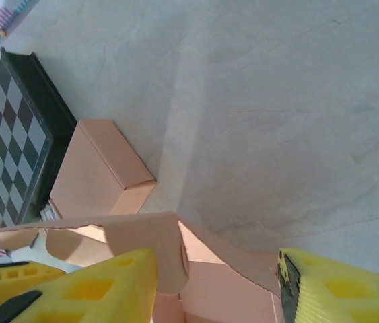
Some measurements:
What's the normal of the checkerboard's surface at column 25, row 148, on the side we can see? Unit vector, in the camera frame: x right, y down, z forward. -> x=-0.63, y=0.16, z=-0.76
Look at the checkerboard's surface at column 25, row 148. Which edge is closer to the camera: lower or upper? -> Upper.
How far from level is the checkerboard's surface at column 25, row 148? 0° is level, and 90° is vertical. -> 0 degrees.
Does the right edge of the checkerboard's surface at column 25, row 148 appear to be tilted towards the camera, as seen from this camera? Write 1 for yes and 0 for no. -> 1
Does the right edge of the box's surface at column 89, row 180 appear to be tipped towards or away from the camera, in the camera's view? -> Towards.
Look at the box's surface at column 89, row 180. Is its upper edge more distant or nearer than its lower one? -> Nearer.
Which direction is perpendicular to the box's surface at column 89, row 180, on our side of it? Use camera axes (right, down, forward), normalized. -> x=-0.63, y=0.16, z=-0.76
